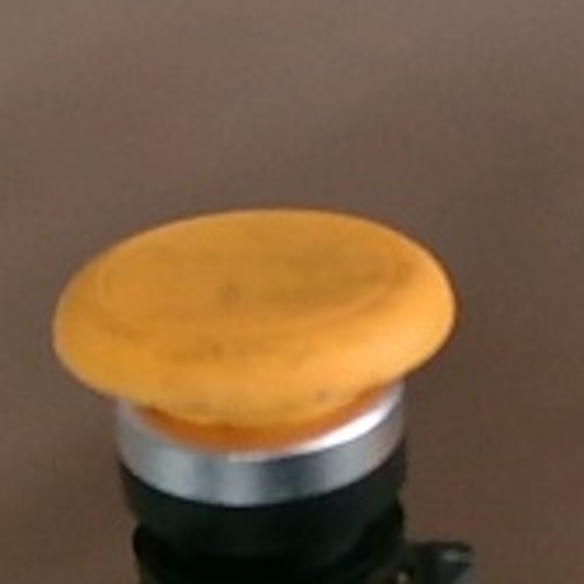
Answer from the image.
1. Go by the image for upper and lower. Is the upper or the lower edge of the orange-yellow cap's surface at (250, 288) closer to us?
the lower edge
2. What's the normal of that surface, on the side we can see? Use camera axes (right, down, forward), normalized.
x=-0.06, y=-0.91, z=-0.42
